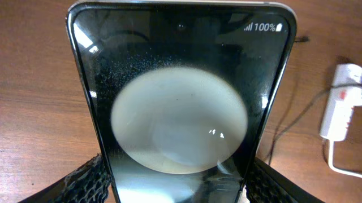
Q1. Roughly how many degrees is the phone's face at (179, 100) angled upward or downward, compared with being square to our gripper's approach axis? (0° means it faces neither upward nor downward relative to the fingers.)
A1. downward by 3°

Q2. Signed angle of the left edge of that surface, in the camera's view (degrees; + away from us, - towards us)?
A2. 1

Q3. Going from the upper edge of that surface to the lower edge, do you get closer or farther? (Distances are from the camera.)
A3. farther

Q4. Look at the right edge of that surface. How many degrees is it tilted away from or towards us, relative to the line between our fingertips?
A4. 0°

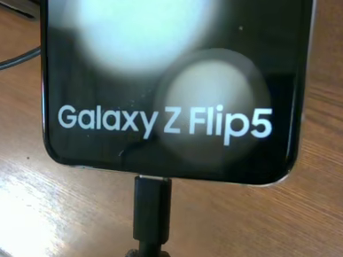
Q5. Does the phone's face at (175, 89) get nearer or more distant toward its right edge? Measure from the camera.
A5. nearer

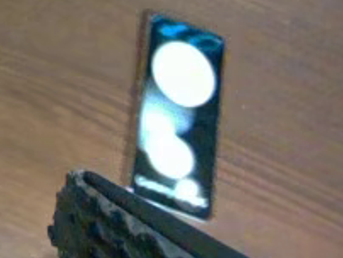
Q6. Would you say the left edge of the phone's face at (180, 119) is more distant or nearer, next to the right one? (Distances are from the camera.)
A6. nearer

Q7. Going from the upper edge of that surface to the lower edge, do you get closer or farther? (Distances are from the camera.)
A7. closer

